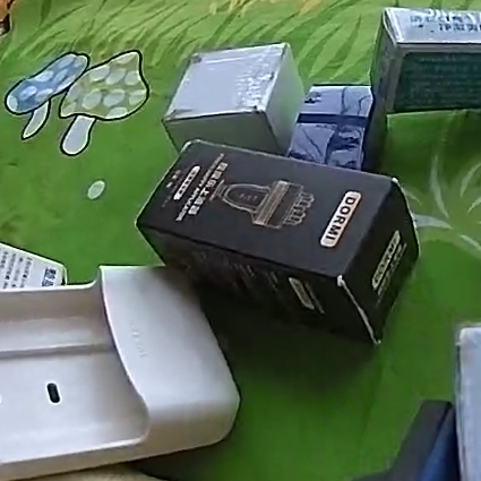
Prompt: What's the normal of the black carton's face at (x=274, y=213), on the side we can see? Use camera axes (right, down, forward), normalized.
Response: [-0.39, -0.57, -0.72]

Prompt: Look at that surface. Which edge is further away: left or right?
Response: Left

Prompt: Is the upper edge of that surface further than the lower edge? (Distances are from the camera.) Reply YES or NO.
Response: YES

